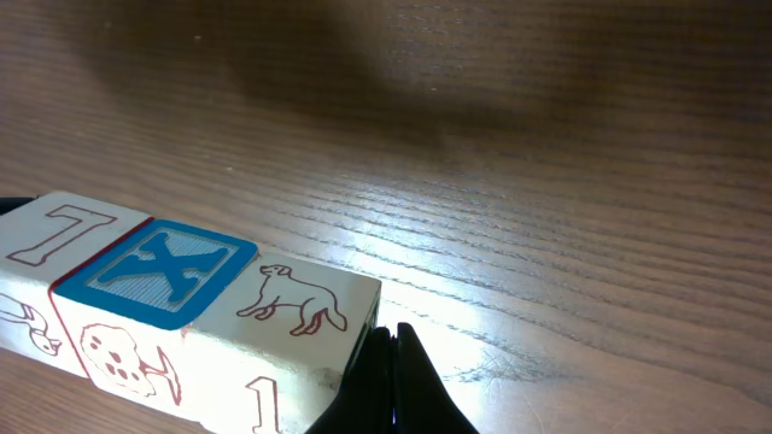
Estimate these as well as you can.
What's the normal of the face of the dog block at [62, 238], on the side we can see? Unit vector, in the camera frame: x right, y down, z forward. [0.07, -0.82, -0.57]
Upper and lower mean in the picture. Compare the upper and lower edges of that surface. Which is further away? upper
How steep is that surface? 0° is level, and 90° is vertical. 71°
